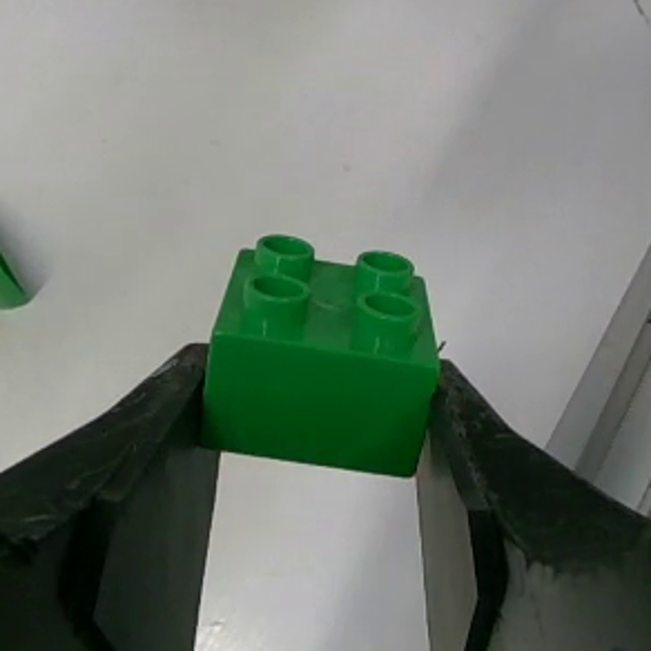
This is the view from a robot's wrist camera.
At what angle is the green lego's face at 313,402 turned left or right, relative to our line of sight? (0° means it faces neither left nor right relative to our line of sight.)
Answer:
Left by 1°
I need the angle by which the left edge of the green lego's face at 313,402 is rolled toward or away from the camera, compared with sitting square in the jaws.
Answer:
Toward by 2°
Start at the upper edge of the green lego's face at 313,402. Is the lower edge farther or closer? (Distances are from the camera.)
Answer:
Farther
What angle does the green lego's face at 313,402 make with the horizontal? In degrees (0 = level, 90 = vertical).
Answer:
48°
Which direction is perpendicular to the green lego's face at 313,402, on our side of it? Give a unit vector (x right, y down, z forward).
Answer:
x=0.00, y=0.46, z=-0.89
